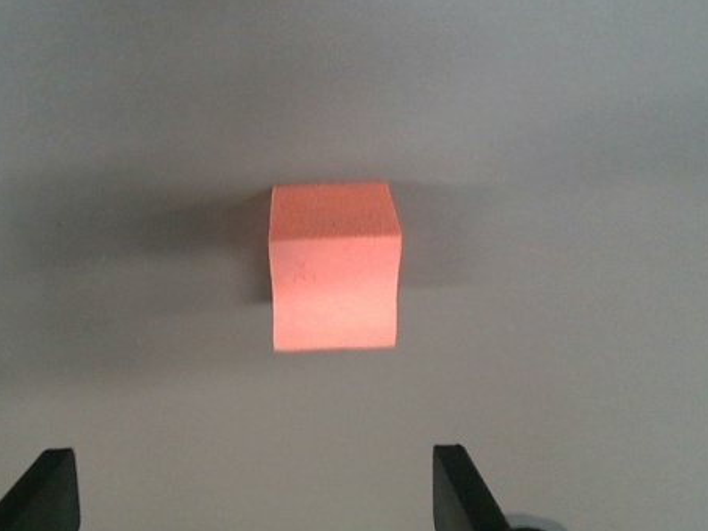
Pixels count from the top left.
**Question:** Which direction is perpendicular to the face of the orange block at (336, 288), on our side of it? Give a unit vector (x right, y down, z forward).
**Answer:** x=0.08, y=0.48, z=-0.87

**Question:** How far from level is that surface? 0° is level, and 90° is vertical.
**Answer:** 2°

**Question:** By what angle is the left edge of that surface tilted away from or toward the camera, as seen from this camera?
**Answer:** 3° toward the camera

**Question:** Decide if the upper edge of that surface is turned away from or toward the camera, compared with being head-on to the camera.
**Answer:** toward the camera

